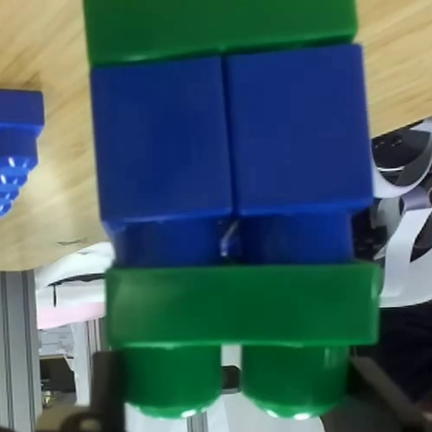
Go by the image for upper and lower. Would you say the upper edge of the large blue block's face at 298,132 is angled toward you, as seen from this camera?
no
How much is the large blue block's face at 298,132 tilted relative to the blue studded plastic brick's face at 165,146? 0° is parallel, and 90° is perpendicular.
1°
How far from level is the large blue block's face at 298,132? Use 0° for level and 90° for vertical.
82°
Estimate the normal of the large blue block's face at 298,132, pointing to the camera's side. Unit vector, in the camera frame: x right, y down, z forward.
[0.05, -0.08, -1.00]
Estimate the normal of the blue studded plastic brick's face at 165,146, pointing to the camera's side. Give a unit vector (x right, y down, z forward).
[0.06, -0.06, -1.00]
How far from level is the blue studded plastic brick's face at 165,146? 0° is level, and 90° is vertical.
81°
